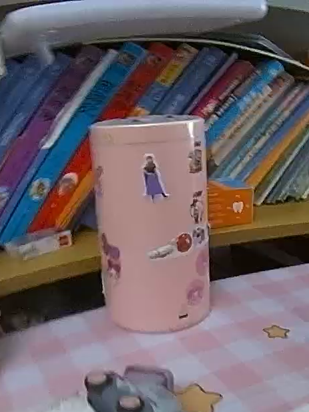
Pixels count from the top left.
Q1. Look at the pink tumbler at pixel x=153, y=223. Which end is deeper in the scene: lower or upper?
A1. The lower end.

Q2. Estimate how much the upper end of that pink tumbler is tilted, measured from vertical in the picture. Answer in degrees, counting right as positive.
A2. -2

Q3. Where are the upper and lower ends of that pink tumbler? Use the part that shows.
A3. x=149, y=116 and x=157, y=331

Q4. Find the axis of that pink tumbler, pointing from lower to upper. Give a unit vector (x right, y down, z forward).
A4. x=-0.04, y=-0.97, z=-0.25

